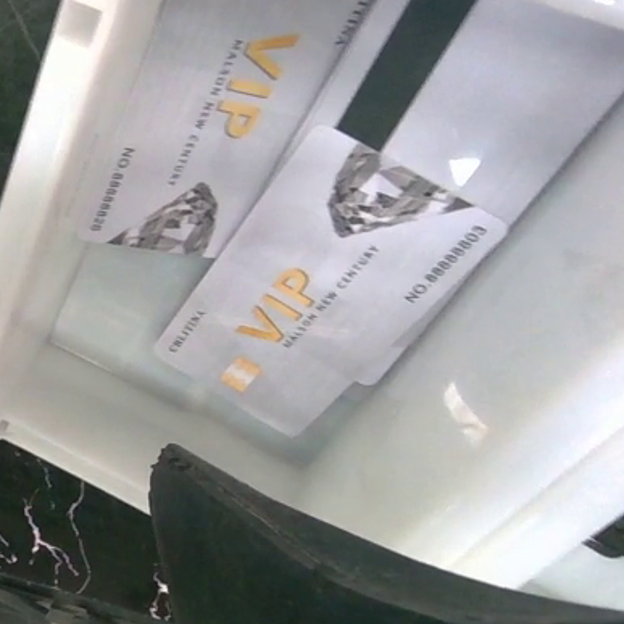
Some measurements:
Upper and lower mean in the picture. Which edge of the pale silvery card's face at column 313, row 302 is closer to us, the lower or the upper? upper
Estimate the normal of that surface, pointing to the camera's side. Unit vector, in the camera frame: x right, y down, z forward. [-0.09, 0.50, -0.86]
